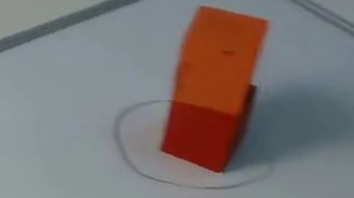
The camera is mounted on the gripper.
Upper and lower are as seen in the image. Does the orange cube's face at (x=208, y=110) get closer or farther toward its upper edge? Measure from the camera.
Closer
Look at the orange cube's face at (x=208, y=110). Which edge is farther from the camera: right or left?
Left
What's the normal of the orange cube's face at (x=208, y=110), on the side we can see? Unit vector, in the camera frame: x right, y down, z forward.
[-0.34, 0.54, -0.77]
